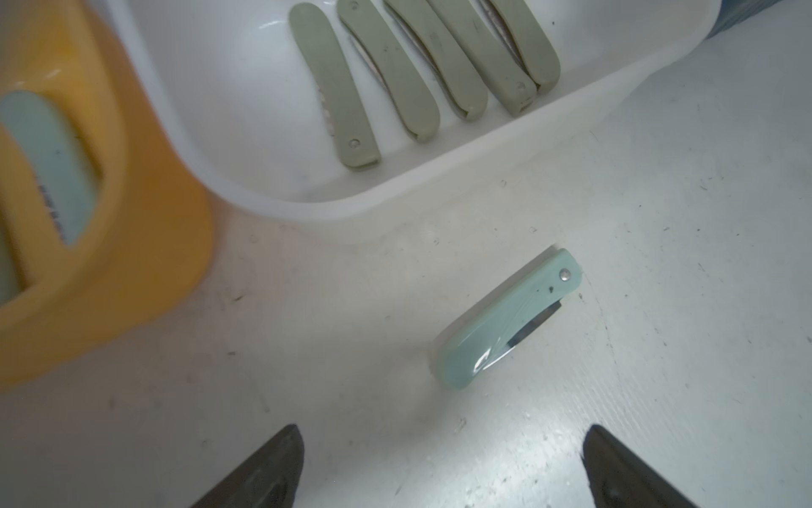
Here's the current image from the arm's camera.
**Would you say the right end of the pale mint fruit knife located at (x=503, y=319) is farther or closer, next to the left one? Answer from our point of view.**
Farther

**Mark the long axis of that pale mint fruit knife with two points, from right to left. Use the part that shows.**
(x=574, y=258) and (x=435, y=377)

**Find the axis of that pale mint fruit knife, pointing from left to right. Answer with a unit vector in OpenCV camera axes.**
x=0.80, y=-0.59, z=0.10

